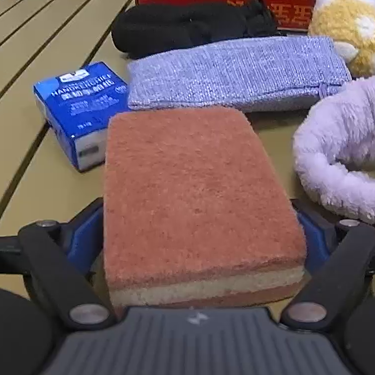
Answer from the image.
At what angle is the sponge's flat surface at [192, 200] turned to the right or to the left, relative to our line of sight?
Left by 1°
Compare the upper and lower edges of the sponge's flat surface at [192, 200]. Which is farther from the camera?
Upper
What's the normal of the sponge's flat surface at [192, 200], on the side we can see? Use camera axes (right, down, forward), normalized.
[-0.02, -0.73, -0.68]
